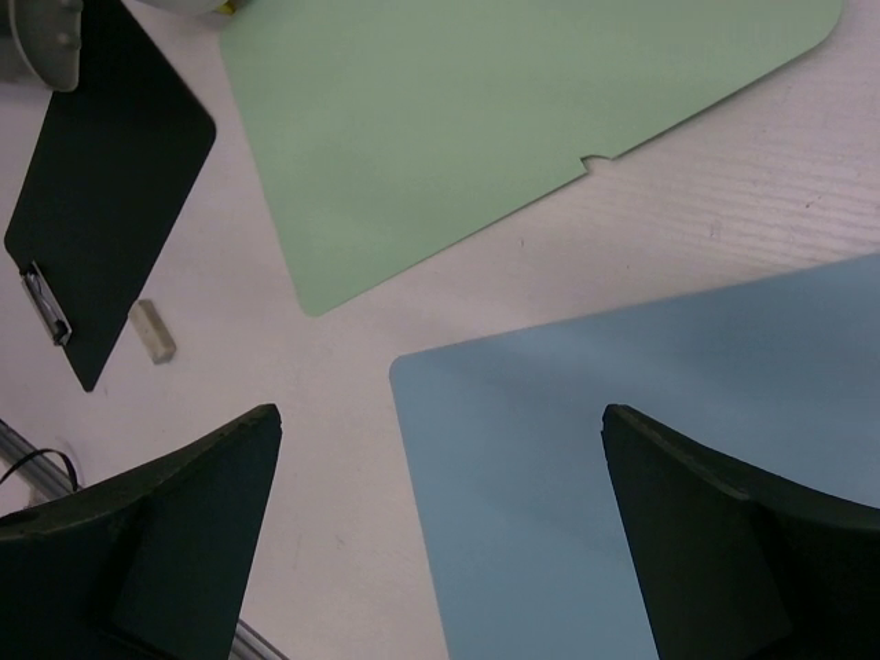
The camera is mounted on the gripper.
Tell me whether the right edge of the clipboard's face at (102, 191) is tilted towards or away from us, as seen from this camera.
Towards us.
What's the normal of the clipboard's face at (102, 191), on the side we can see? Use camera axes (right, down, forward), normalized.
x=-0.53, y=0.08, z=-0.85
